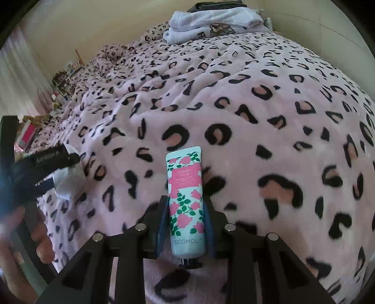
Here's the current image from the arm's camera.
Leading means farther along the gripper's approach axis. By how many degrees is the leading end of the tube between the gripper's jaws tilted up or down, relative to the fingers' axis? 35° up
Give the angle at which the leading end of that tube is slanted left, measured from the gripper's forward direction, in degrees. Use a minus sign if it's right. 3
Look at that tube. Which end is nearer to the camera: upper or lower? lower
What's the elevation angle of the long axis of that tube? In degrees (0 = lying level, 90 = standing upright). 6°
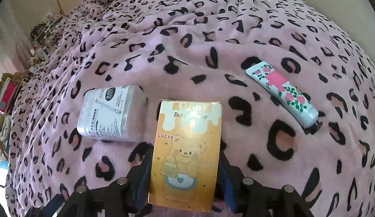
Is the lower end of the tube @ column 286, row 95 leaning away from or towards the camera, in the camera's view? towards
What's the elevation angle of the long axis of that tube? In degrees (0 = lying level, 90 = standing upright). 5°
